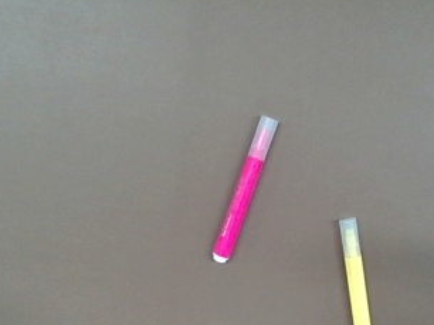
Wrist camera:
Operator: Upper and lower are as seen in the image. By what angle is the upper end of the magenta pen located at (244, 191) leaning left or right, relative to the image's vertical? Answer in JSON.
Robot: {"direction": "right", "degrees": 19}
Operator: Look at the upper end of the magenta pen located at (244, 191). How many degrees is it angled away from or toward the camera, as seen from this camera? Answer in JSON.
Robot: {"direction": "toward", "degrees": 8}
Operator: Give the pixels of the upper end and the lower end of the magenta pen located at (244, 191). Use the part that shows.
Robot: (270, 117) and (219, 262)
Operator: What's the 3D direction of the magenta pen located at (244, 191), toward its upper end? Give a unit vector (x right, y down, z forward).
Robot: [0.33, -0.94, -0.10]
